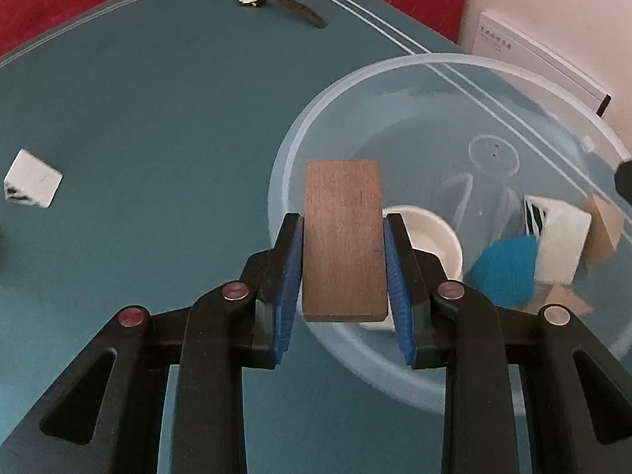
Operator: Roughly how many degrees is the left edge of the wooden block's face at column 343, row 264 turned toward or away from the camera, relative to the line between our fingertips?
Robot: 1 degree away
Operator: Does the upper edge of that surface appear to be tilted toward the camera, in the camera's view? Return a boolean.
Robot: false
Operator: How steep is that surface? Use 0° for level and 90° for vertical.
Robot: 11 degrees
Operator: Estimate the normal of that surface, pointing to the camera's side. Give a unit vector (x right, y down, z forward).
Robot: (-0.08, -0.27, -0.96)
